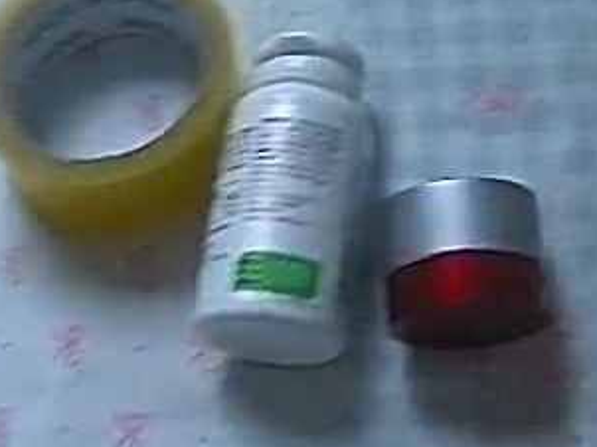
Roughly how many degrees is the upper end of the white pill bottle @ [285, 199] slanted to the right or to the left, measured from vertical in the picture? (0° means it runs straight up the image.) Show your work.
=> Ends: upper [307, 34]; lower [262, 364]
Result: To the right by 8°
